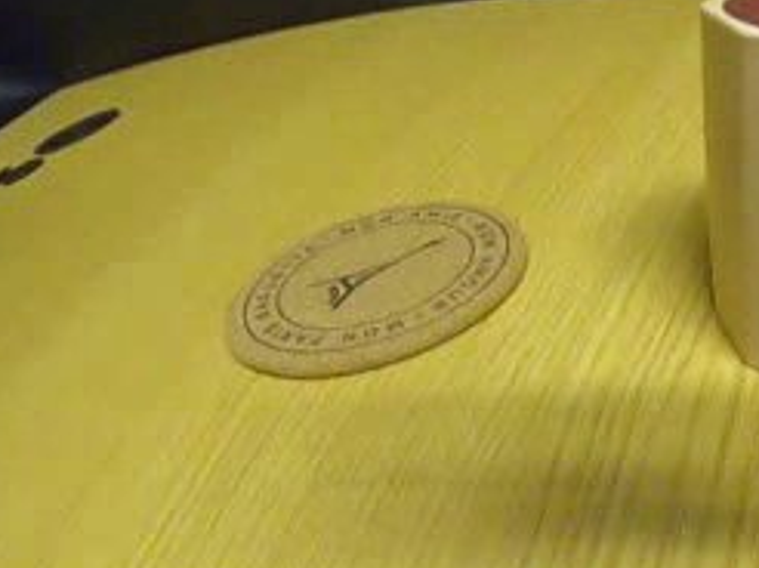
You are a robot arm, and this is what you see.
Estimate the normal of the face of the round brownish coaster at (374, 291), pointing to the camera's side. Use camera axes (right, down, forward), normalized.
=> [-0.30, -0.80, -0.52]
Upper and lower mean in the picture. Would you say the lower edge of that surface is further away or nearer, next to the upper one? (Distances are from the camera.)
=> nearer
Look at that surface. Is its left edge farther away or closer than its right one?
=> farther away
